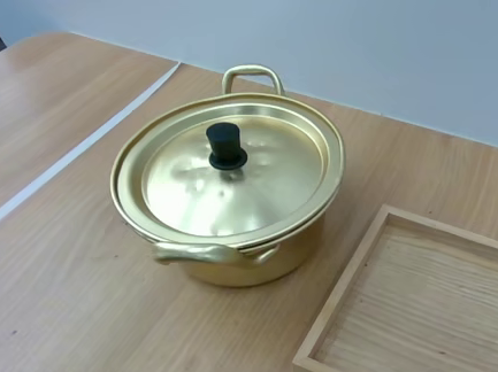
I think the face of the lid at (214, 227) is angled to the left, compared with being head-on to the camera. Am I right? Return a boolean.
true
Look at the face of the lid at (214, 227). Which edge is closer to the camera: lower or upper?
the lower edge
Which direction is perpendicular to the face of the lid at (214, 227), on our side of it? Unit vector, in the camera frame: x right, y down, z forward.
x=-0.20, y=-0.72, z=-0.67
